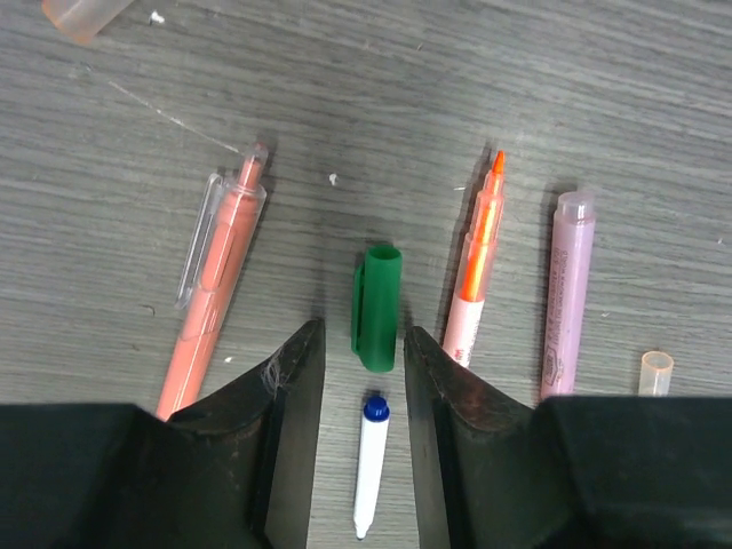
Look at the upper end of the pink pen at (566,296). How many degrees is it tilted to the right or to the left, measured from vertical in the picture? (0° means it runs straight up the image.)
to the right by 6 deg
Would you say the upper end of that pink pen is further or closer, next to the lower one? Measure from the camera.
closer
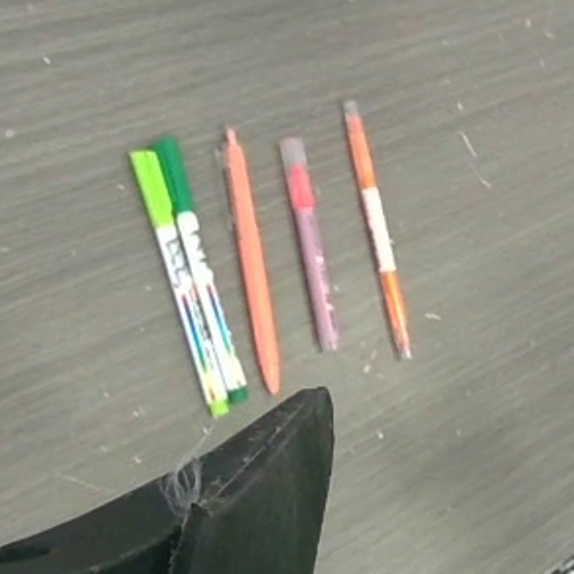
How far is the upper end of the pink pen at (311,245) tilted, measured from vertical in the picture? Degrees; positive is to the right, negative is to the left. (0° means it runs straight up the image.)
-11
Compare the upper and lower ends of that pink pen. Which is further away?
the upper end
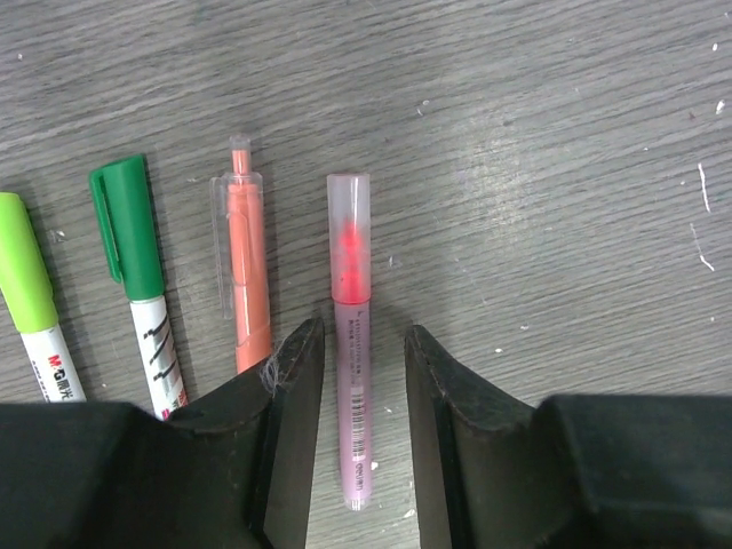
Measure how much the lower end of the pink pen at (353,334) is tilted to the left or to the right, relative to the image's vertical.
to the right by 1 deg
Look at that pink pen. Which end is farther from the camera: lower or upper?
the lower end
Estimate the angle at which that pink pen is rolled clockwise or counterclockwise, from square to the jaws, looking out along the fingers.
counterclockwise by 1 deg
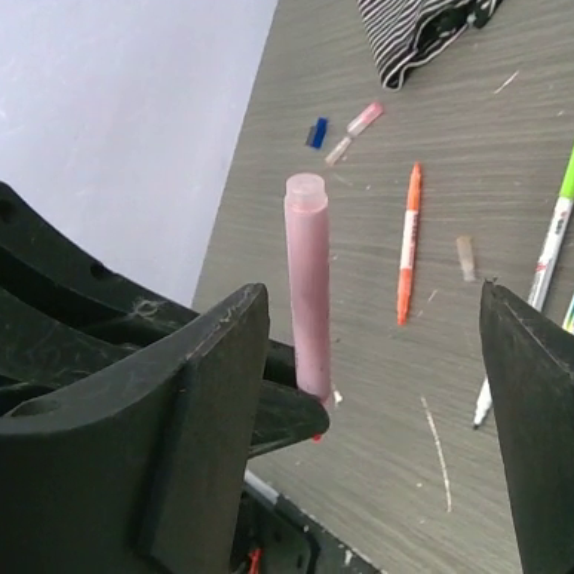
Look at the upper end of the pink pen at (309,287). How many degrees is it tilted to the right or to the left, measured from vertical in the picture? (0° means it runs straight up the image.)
to the left by 2 deg
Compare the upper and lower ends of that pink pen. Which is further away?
the lower end
